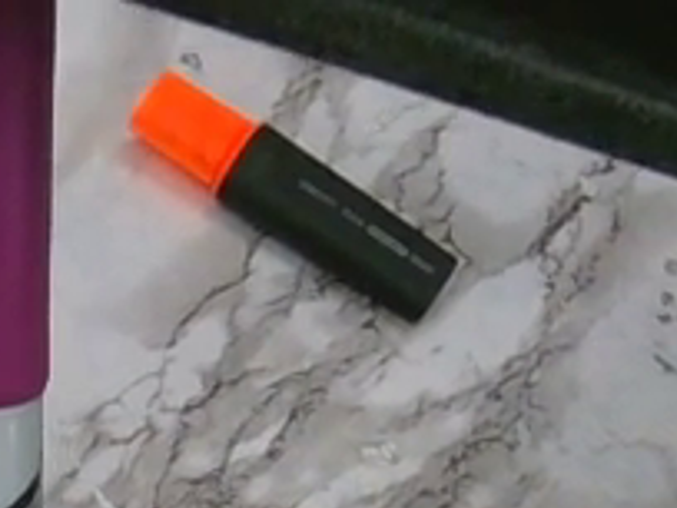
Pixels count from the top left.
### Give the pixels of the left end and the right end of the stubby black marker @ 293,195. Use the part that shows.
142,97 and 441,291

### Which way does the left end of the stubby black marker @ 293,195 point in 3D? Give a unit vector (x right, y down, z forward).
(-0.84, -0.53, 0.09)

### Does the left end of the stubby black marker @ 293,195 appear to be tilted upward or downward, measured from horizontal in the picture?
Up.

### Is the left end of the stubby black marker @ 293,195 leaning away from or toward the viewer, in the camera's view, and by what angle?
Away by 8°.

